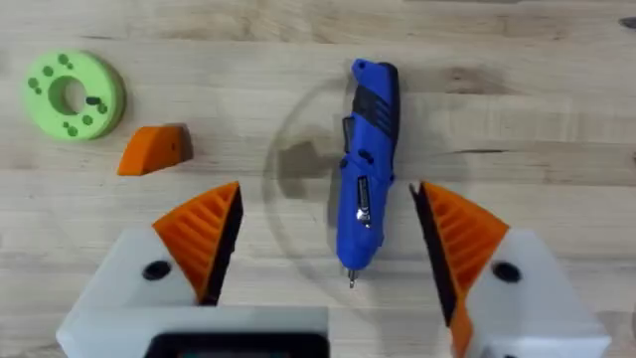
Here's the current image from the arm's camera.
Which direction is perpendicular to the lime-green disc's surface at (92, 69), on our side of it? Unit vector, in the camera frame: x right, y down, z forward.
(-0.01, 0.15, -0.99)

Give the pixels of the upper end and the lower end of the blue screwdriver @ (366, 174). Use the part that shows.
(381, 60) and (352, 288)

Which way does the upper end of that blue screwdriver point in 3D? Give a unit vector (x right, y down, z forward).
(0.11, -0.99, -0.10)

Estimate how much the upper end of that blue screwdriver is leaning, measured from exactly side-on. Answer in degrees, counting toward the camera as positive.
4

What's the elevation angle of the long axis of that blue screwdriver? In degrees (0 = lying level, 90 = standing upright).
3°

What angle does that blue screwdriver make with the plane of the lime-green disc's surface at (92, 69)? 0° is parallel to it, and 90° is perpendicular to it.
3°

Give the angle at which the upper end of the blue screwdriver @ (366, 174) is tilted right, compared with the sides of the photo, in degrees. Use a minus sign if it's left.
7

